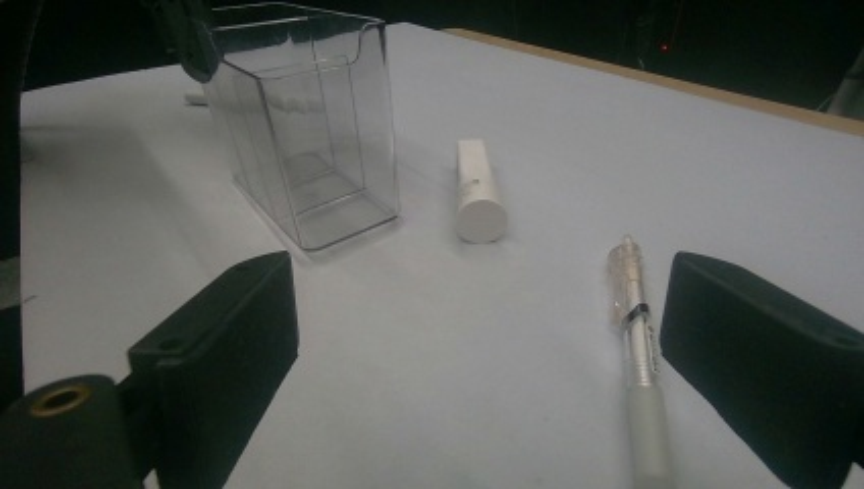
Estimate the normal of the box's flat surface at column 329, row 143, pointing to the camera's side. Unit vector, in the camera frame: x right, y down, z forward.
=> (0.61, 0.51, -0.61)
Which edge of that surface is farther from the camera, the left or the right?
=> Right.
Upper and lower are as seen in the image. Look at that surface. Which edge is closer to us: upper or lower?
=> Upper.
